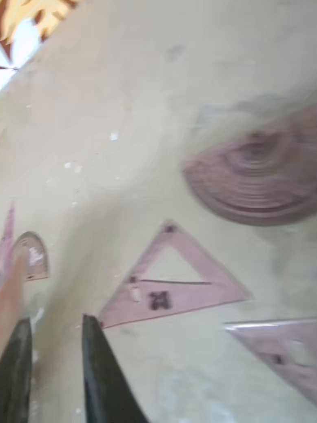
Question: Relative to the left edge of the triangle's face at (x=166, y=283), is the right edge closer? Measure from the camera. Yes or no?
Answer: yes

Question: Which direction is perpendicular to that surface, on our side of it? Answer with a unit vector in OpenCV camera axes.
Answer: (-0.52, -0.17, -0.84)

